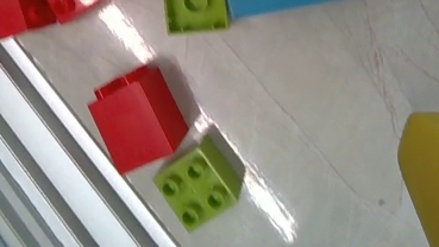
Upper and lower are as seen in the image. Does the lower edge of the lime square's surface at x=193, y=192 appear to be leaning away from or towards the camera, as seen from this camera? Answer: away
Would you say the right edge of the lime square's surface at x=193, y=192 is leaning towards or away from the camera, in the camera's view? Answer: towards
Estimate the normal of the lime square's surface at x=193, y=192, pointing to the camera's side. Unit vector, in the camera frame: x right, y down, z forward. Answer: x=-0.11, y=0.26, z=-0.96
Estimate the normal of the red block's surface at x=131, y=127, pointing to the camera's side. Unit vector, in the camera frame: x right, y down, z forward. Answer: x=-0.16, y=0.30, z=-0.94
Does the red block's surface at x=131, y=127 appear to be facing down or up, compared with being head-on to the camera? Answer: down
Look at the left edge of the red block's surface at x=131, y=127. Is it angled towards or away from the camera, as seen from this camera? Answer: away
